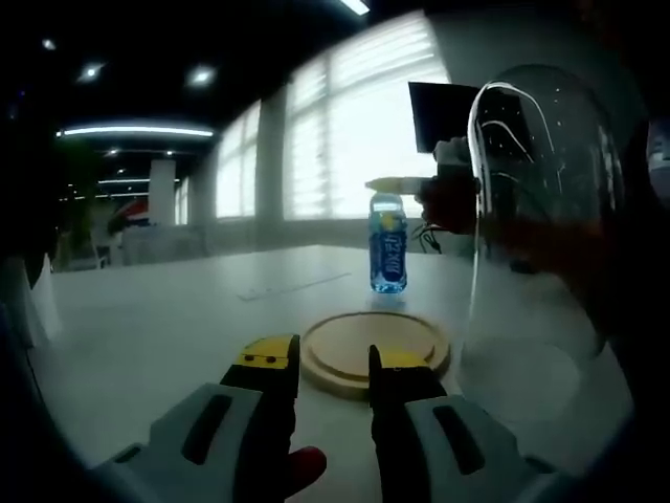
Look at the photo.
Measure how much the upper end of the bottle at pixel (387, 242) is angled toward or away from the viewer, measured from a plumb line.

0°.

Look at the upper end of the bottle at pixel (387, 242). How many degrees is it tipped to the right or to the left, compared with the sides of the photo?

0°.

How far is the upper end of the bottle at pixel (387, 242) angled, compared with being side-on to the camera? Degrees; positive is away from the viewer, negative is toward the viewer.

-5

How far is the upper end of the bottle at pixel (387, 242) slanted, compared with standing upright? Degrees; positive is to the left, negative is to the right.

0

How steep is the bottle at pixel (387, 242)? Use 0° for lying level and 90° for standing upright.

90°.

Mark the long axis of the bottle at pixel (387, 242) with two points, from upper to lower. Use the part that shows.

(386, 192) and (387, 293)

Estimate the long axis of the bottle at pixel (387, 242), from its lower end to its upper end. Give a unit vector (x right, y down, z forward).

[-0.03, -0.99, -0.12]

